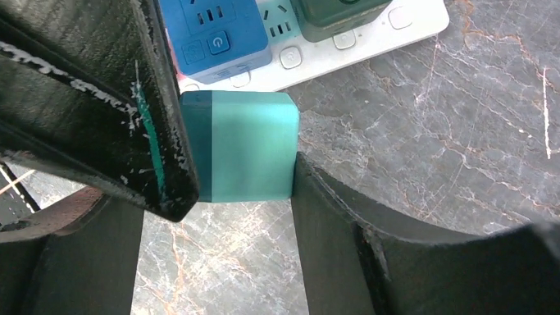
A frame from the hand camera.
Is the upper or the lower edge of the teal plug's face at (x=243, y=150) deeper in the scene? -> lower
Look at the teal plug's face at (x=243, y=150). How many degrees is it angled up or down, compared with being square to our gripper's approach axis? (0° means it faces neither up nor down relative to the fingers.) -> 36 degrees up
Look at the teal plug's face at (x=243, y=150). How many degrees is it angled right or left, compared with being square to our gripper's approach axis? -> 4 degrees right
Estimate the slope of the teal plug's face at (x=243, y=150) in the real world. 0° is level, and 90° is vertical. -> 19 degrees
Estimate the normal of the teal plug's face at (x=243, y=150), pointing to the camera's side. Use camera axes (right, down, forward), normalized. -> [0.20, 0.35, -0.91]
